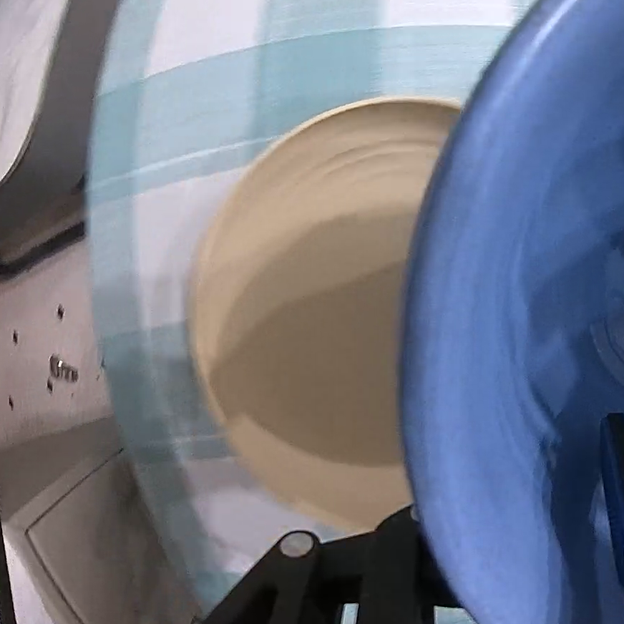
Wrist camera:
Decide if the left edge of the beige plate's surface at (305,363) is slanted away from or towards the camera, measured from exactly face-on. away
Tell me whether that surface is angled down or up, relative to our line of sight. down
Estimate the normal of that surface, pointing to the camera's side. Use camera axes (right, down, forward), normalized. [-0.14, 0.13, -0.98]
